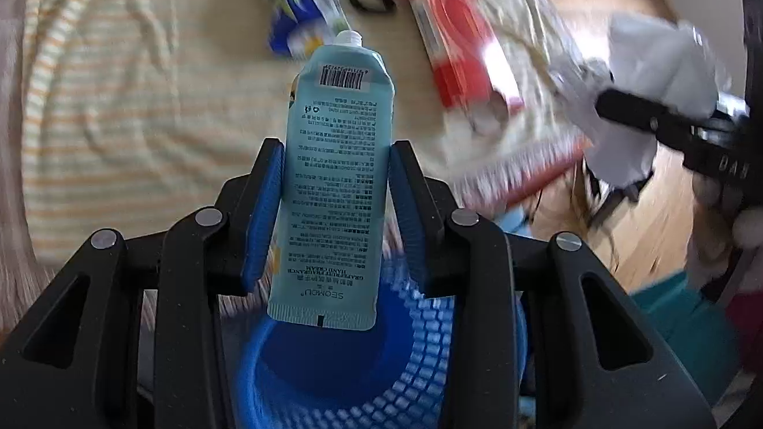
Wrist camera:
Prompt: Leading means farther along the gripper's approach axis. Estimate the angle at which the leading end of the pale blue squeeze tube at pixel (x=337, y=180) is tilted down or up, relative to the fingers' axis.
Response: Up by 53 degrees.

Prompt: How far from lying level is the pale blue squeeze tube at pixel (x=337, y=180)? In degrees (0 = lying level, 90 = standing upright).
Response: 12 degrees.

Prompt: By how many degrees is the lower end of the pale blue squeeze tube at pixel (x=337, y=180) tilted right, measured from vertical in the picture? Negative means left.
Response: -5

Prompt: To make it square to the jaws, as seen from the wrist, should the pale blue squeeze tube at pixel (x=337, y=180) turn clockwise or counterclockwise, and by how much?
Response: Turn it counterclockwise by 6 degrees.

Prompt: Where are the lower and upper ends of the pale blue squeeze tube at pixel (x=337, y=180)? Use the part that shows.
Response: (x=324, y=327) and (x=348, y=31)

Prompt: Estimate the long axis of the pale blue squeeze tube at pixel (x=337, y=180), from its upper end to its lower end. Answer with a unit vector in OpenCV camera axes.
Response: [-0.06, 1.00, 0.05]

